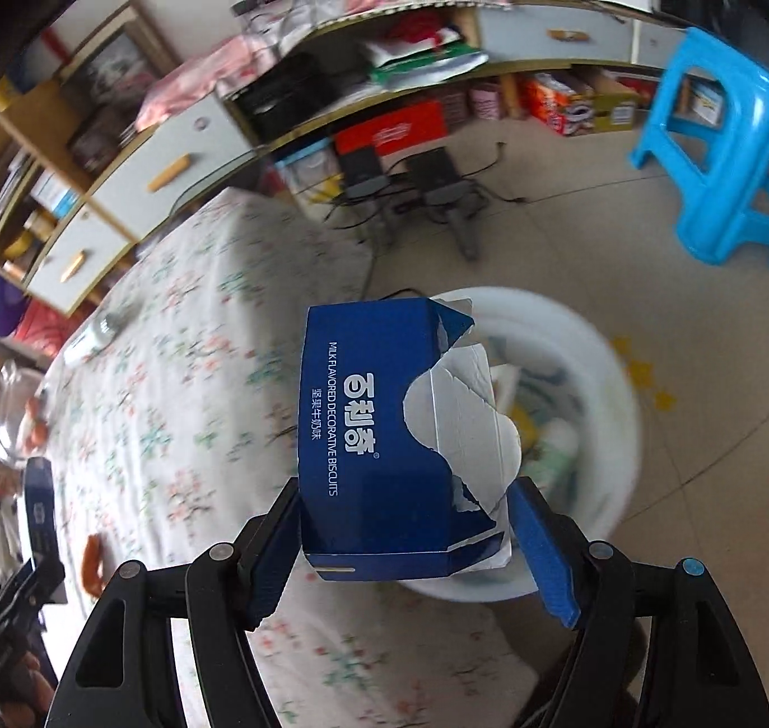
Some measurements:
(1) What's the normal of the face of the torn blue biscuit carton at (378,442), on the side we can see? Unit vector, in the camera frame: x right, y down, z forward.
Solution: (-0.05, -0.44, -0.89)
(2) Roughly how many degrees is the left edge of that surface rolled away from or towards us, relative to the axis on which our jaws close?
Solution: Towards us by 1°
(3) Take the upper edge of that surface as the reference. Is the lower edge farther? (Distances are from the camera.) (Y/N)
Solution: N
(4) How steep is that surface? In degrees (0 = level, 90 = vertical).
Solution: 14°
